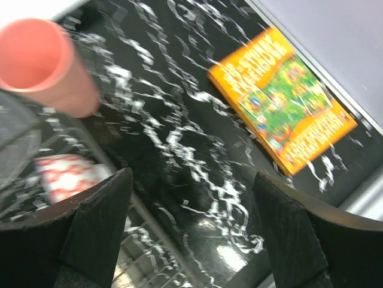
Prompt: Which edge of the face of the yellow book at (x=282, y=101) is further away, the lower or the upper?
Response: the upper edge

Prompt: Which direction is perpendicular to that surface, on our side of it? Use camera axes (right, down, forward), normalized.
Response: [0.01, -0.19, -0.98]

